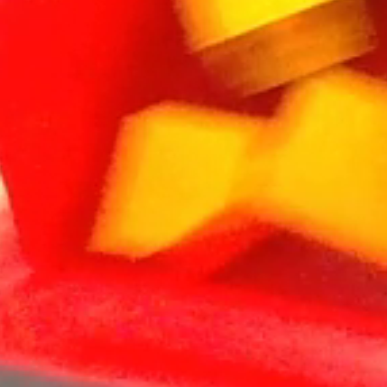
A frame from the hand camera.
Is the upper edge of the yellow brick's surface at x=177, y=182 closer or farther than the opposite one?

Farther

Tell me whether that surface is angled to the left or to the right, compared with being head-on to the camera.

To the left

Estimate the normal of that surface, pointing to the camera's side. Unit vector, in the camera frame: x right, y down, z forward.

(-0.27, -0.28, -0.92)

